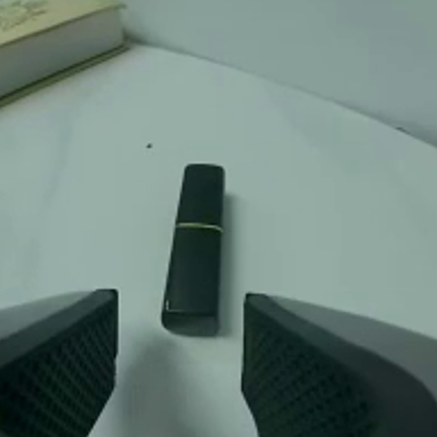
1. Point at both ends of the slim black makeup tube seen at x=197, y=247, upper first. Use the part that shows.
x=206, y=164 and x=187, y=334
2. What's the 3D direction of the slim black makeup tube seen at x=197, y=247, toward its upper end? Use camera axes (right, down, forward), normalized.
x=0.05, y=-0.80, z=0.59
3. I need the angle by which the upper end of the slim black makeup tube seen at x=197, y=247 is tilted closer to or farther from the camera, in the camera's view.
Farther by 33 degrees
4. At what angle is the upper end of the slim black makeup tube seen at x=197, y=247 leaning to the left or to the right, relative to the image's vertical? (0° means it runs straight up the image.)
Right by 6 degrees
